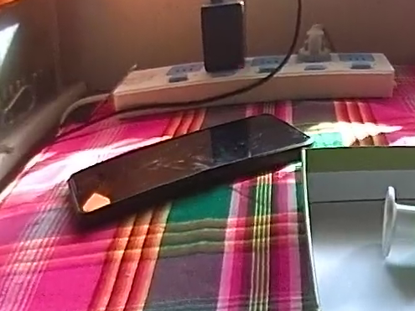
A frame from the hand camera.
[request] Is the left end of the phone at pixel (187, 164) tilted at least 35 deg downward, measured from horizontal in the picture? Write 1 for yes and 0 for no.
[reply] 0
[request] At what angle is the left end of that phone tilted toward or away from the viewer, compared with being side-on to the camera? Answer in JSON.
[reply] {"direction": "toward", "degrees": 14}
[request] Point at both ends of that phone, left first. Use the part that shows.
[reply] (71, 204) and (306, 132)
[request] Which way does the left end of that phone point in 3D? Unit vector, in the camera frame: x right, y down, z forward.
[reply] (-0.93, 0.25, -0.26)
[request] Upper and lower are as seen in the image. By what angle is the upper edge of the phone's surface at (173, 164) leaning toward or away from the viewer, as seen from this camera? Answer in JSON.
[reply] {"direction": "away", "degrees": 66}
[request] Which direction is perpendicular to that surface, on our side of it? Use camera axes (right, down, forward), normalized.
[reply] (-0.14, -0.91, -0.40)
